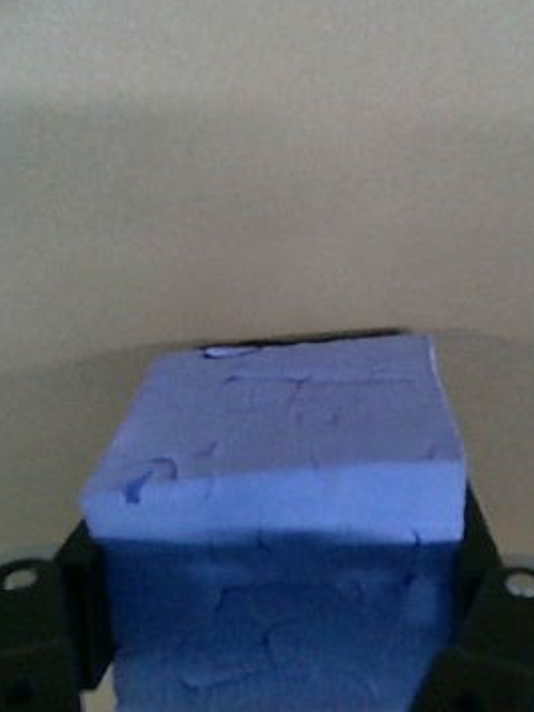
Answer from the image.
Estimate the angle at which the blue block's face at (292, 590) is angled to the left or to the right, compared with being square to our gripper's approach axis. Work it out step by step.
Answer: Normal (right, down, forward): x=-0.07, y=0.35, z=-0.94
Fingers: x=0.10, y=-0.23, z=0.97
Result: Right by 1°
